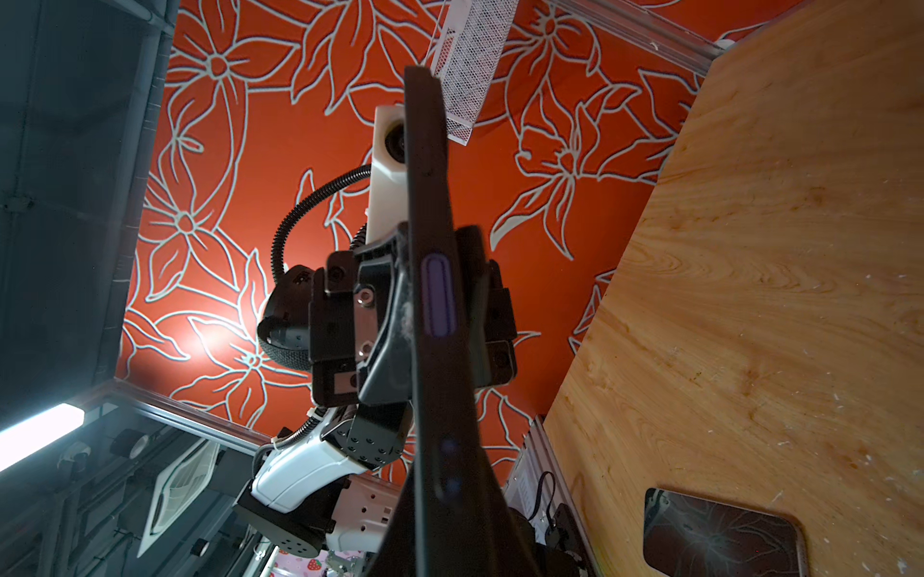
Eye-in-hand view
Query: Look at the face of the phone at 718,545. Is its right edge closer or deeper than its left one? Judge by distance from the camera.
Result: Closer.
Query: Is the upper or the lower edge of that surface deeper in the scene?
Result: Upper.
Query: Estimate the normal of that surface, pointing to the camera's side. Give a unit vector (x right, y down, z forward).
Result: x=-0.92, y=-0.38, z=-0.11
